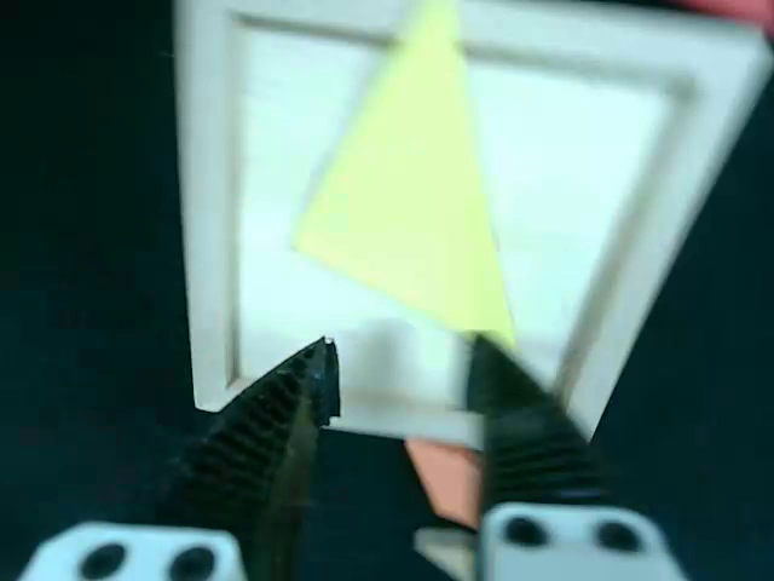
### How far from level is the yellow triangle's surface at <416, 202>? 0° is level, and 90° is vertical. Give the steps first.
Normal (right, down, forward): (0.00, 0.49, -0.87)
Up: (0.01, 0.48, -0.88)
Result: 1°

